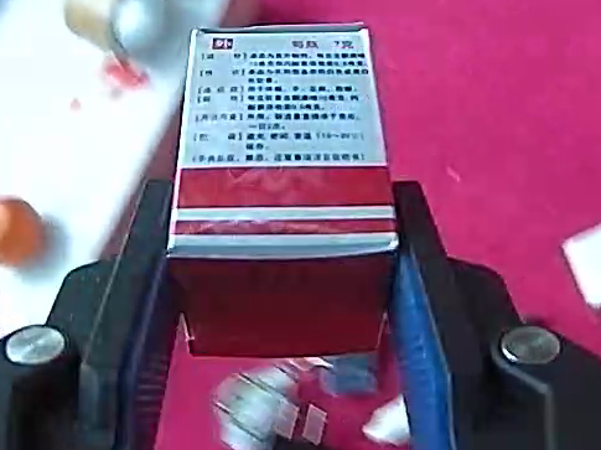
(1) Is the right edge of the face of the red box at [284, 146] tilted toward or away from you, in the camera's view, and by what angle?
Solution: Toward by 2°
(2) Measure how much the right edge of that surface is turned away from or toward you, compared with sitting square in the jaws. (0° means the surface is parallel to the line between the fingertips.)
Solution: Toward by 2°
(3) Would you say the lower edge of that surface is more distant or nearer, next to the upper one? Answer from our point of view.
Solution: Nearer
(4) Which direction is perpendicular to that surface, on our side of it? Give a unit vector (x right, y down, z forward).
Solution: (-0.01, -0.48, -0.87)
